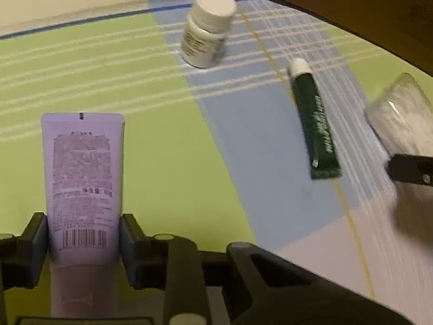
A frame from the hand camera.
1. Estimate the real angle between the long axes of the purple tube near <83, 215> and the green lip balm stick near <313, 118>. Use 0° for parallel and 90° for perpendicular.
23 degrees.
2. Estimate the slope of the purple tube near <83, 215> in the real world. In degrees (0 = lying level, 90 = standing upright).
24 degrees.
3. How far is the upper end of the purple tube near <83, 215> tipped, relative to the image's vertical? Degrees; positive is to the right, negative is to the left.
0
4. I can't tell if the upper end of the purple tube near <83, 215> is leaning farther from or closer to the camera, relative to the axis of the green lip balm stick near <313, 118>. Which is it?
Closer.
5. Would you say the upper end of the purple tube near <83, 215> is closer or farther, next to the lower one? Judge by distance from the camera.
Closer.
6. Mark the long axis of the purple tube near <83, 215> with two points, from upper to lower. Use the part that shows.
<84, 112> and <83, 318>
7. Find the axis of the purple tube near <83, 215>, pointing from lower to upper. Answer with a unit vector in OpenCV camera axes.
[0.02, -1.00, -0.08]
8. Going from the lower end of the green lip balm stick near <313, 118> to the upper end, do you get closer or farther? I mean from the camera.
Farther.
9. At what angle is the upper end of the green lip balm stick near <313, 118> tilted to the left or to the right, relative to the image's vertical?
15 degrees left.
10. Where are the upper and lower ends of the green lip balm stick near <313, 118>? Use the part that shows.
<295, 58> and <327, 180>
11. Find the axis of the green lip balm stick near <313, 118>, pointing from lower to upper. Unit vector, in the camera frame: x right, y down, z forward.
[-0.14, -0.95, 0.29]
